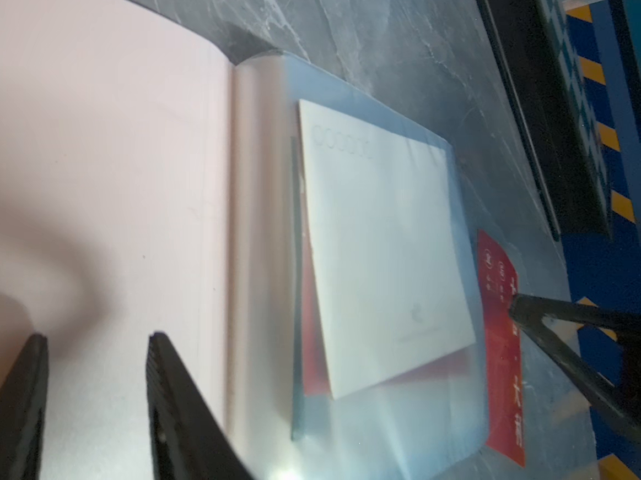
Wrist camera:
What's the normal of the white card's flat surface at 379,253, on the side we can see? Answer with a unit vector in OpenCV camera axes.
(0.88, -0.03, -0.48)
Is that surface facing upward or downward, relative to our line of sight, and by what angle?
Up by 4°.
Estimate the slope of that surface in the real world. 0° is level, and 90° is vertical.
2°.
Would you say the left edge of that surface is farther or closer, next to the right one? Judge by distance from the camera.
Closer.
